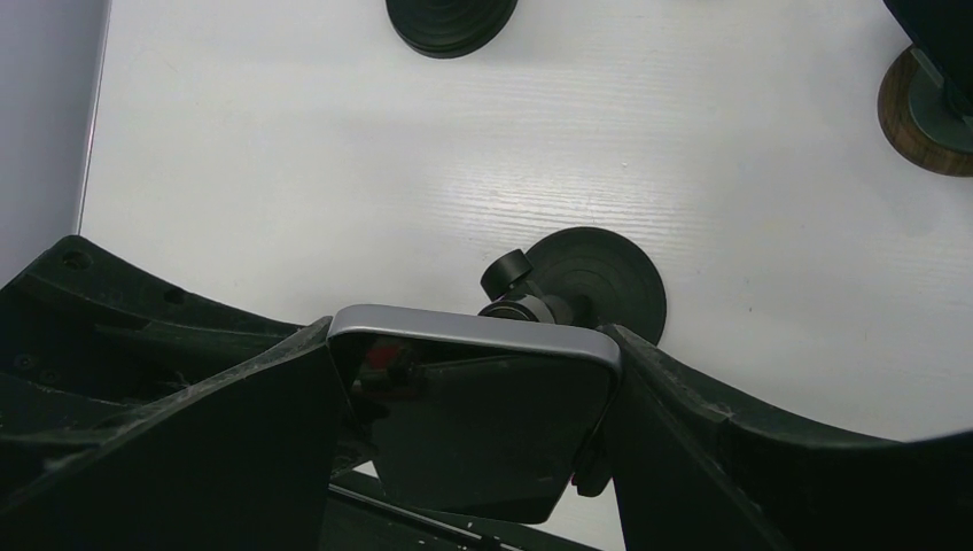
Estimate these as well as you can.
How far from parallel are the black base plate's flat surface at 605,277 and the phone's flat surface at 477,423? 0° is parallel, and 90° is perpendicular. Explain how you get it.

Normal (right, down, forward): (-0.28, -0.01, -0.96)
Other normal: (-0.09, 0.65, -0.75)
Result: 42°

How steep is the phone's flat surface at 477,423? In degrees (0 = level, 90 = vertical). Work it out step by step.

Normal (right, down, forward): (-0.09, 0.65, -0.75)
Up: (-0.30, -0.01, -0.96)
Result: 42°

